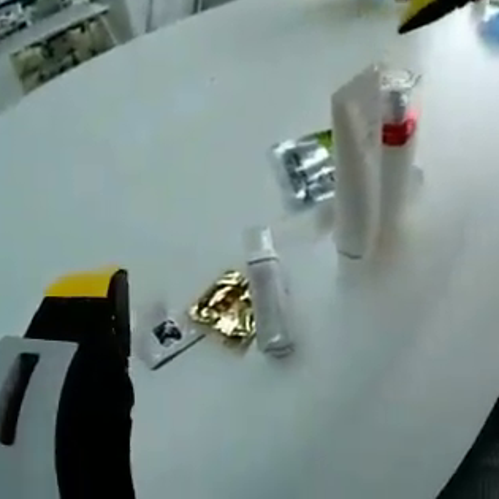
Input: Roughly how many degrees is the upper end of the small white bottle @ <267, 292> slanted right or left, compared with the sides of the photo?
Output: Left by 9°
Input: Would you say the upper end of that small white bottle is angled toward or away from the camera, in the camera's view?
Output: Away
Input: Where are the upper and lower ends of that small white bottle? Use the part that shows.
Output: <257, 227> and <278, 356>
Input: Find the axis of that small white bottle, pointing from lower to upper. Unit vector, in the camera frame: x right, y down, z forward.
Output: x=-0.08, y=-0.79, z=0.60
